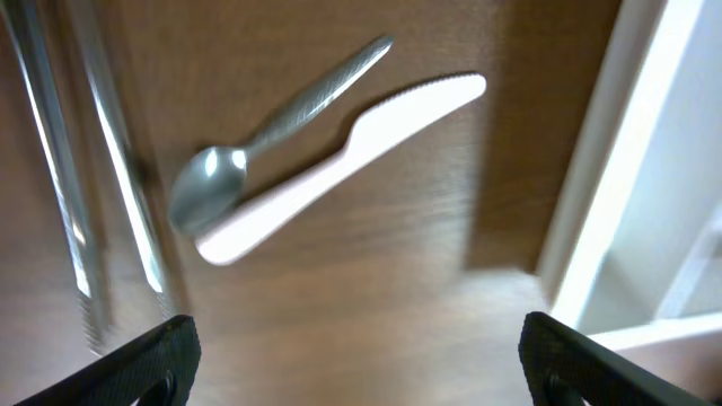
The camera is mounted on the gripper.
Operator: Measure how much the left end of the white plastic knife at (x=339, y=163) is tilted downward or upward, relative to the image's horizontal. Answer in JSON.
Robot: {"direction": "down", "degrees": 35}
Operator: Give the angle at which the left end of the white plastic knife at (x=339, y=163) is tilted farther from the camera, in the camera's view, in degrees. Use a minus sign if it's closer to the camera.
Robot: 5
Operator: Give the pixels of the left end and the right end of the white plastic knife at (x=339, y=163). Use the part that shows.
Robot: (x=204, y=259) and (x=476, y=66)
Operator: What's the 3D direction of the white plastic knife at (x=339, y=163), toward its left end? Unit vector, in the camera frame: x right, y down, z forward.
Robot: x=-0.82, y=0.57, z=0.08
